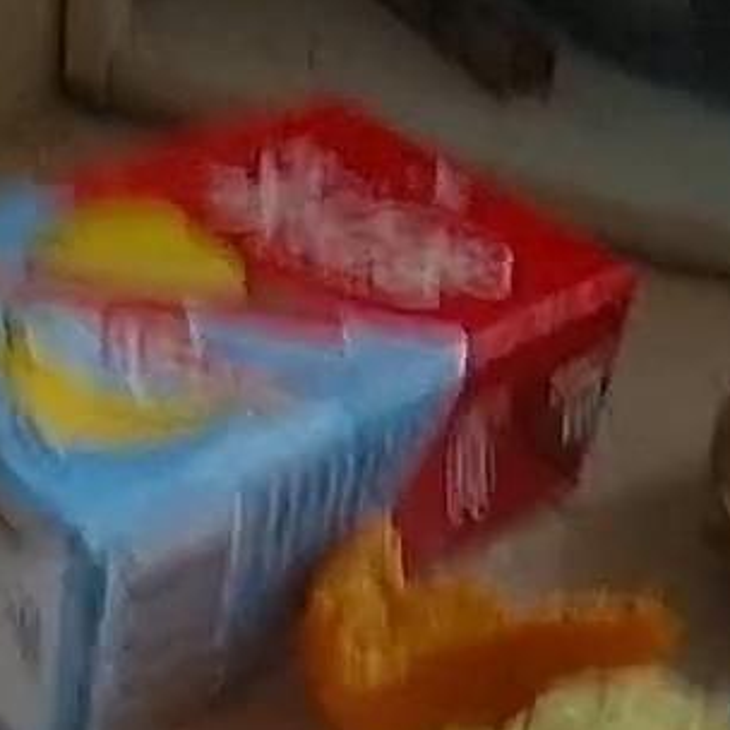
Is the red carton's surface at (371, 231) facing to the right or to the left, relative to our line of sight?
Right
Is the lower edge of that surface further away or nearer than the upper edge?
Nearer
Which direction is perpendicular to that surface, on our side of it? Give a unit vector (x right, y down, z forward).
(0.18, -0.80, -0.57)
